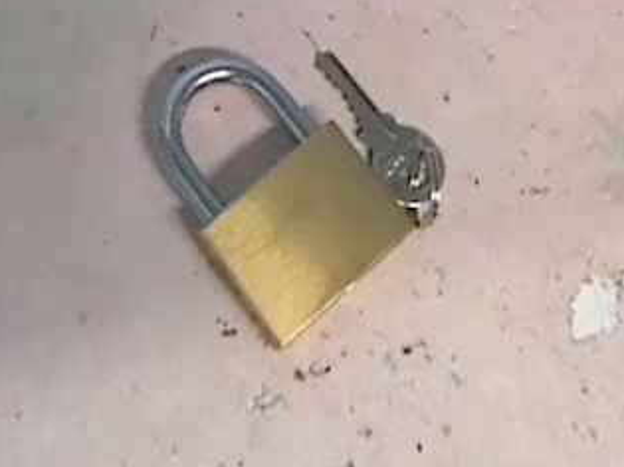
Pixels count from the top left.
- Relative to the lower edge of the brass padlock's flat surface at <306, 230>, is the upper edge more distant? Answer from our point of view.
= yes
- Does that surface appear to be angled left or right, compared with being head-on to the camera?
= right
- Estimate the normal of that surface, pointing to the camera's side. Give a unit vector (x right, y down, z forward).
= (0.21, -0.18, -0.96)
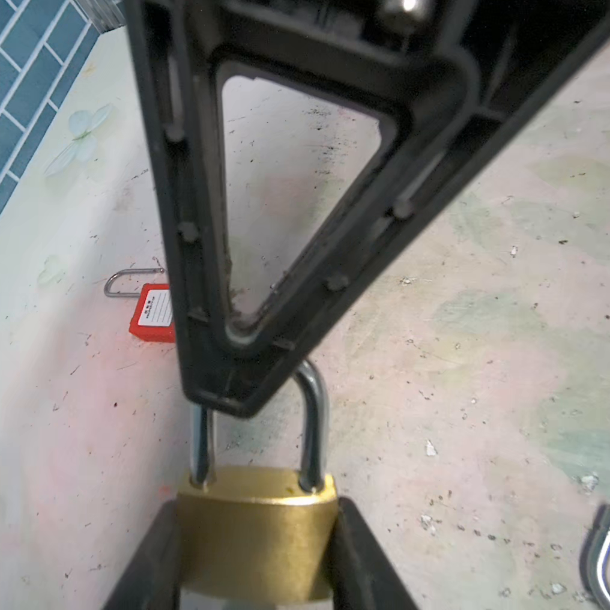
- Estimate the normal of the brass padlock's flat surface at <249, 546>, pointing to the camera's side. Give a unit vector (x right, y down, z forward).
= (0.00, 0.15, -0.99)
